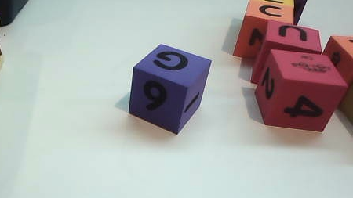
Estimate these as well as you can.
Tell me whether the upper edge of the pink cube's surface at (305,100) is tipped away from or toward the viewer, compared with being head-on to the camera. Toward.
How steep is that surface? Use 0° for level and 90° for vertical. 89°.
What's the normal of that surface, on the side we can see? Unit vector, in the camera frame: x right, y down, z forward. [0.00, 0.57, -0.82]
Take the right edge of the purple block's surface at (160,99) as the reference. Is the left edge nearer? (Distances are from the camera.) No.
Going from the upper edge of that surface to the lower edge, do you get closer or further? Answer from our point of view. Further.
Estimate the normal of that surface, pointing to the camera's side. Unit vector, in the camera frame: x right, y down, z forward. [-0.39, 0.48, -0.79]
